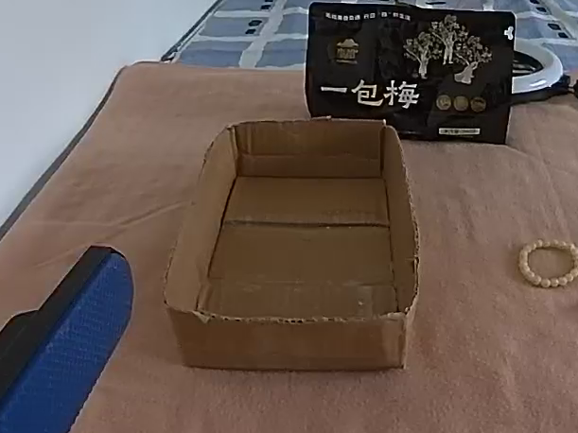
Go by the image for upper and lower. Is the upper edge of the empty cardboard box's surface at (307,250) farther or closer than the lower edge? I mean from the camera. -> farther
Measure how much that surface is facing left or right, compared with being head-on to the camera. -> left by 4 deg
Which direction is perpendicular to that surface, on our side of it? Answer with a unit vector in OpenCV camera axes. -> x=-0.06, y=-0.80, z=-0.59
